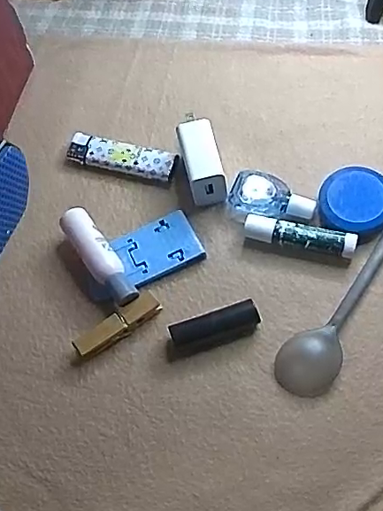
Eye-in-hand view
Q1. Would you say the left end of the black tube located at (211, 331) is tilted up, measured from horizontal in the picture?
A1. No

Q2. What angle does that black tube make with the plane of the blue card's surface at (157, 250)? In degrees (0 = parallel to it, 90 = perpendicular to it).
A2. 0°

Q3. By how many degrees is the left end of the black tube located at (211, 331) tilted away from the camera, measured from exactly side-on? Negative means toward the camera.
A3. 3

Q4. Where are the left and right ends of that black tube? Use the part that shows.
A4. (162, 348) and (258, 312)

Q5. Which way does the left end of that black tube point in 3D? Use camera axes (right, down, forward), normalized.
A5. x=-0.93, y=0.37, z=0.02

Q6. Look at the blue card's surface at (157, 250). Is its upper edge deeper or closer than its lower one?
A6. Deeper

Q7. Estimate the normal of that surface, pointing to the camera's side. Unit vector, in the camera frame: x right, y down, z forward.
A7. x=-0.18, y=-0.38, z=-0.91

